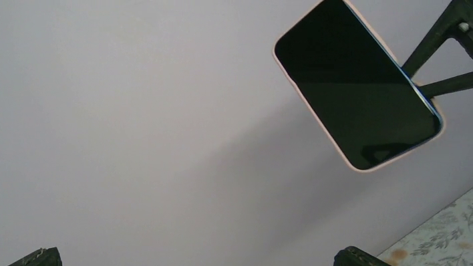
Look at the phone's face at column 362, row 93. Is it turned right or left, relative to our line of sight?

left

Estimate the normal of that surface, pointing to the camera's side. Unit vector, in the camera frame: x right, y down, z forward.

(-0.53, 0.03, -0.85)

